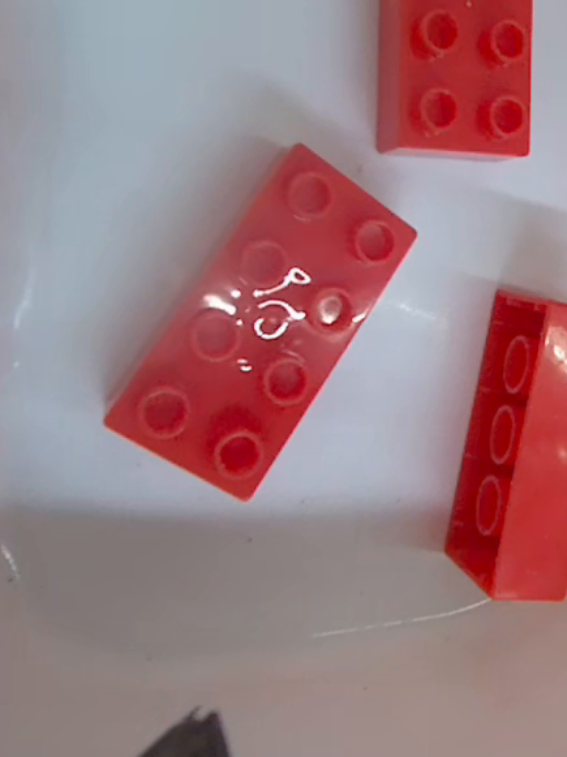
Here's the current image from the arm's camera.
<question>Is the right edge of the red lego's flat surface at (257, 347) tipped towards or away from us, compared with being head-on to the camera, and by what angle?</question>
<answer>8° away from us</answer>
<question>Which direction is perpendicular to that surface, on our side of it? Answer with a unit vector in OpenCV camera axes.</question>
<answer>[0.16, 0.14, -0.98]</answer>
